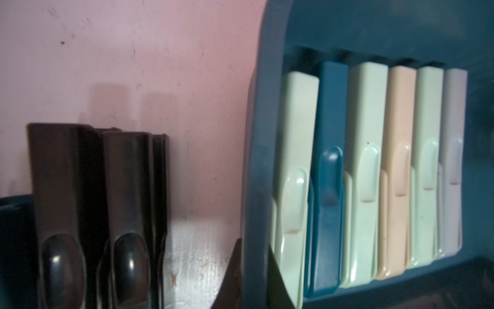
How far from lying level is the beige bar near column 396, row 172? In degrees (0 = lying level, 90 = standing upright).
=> 0 degrees.
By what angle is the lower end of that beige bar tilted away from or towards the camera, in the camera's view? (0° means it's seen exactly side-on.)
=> 6 degrees away.
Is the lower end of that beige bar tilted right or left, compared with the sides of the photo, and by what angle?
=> 3 degrees left.
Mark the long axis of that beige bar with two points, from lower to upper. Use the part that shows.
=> column 389, row 284 and column 402, row 65
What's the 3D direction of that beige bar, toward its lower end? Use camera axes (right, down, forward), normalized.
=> [-0.03, 1.00, 0.05]
